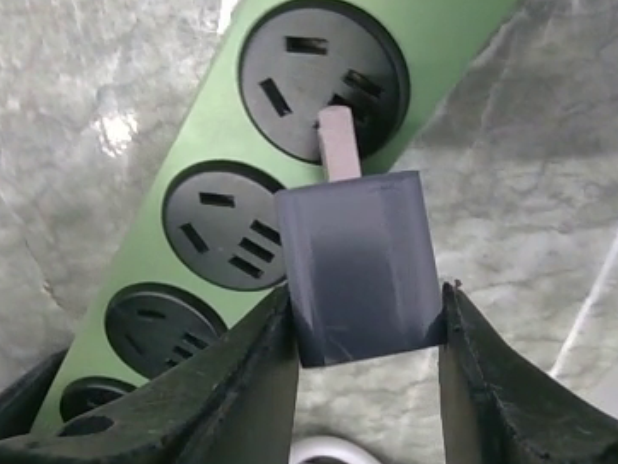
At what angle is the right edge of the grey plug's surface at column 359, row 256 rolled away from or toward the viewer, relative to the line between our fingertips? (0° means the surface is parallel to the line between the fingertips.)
Away from the viewer by 2°.
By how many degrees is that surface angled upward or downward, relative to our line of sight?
Upward by 5°.
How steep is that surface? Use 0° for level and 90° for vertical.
42°.
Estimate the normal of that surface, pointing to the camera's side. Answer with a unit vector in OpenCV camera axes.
(-0.10, -0.13, -0.99)
